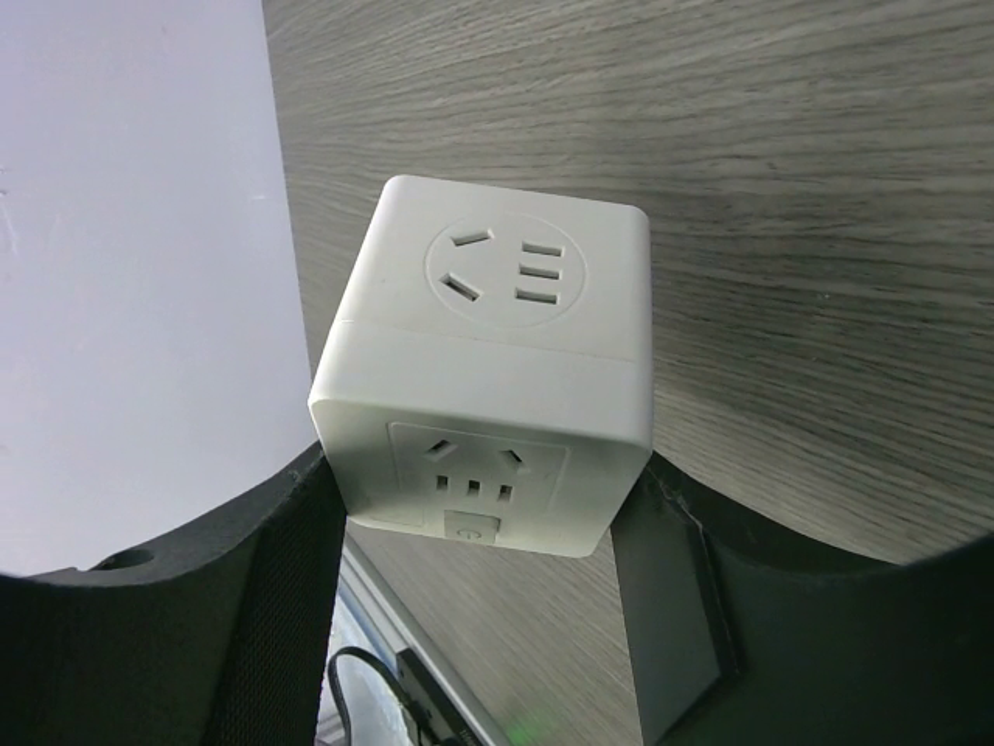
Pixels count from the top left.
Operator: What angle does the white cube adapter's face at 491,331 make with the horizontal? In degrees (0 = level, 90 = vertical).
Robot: 74°
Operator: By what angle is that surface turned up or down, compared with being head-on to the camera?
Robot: up by 37°
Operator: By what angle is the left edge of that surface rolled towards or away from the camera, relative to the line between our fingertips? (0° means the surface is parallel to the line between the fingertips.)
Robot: towards the camera by 2°
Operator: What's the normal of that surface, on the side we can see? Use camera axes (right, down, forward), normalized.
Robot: x=0.05, y=-0.55, z=-0.84
